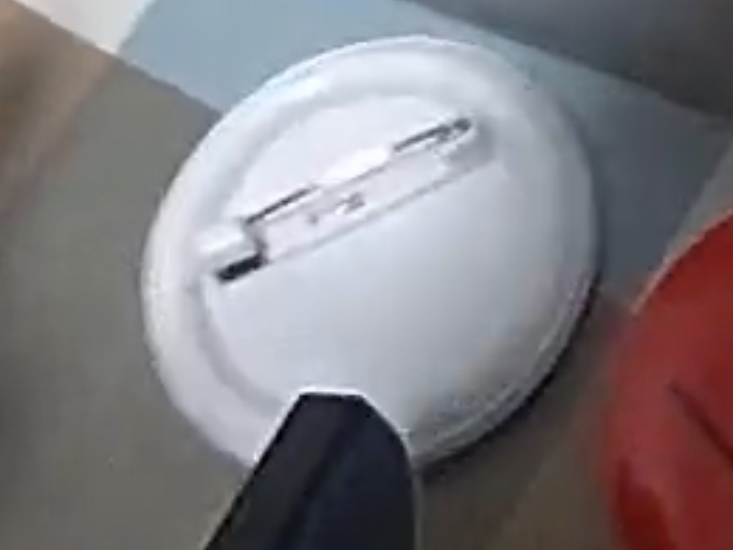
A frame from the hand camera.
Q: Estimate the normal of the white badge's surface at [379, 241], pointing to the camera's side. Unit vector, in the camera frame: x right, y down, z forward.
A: [-0.37, -0.40, -0.84]
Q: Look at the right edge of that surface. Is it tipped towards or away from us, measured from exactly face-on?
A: Towards us.
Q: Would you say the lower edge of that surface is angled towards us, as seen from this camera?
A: Yes.
